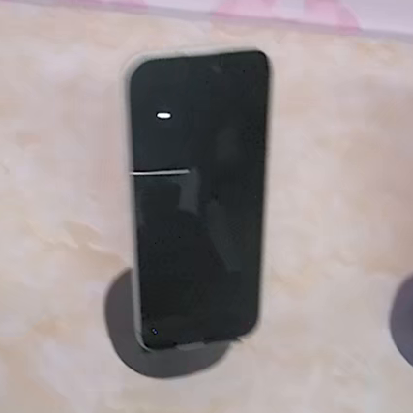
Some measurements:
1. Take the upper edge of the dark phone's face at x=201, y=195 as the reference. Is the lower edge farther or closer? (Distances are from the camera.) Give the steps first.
Normal (right, down, forward): (0.25, 0.35, -0.90)
Result: Farther
